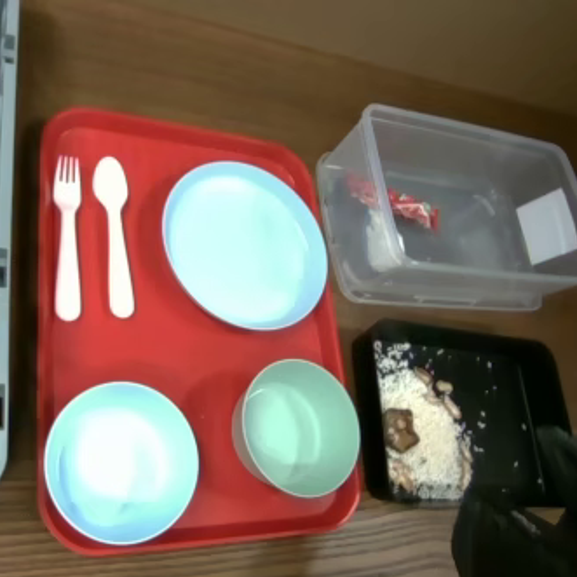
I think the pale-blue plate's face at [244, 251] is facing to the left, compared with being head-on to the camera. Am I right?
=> Nope
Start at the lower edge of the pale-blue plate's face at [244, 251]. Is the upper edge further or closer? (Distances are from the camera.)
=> Further
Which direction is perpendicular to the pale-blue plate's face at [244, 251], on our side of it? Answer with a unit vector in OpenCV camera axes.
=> [0.51, -0.33, -0.79]
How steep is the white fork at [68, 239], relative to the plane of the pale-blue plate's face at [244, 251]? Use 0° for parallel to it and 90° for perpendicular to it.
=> 1°
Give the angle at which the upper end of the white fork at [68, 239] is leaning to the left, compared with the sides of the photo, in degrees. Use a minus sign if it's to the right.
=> 1
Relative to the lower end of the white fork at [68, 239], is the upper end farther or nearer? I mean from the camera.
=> Farther
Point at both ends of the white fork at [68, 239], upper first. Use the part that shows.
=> [66, 156] and [69, 319]
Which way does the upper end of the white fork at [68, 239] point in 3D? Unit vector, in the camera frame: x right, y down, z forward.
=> [-0.13, -0.94, 0.33]
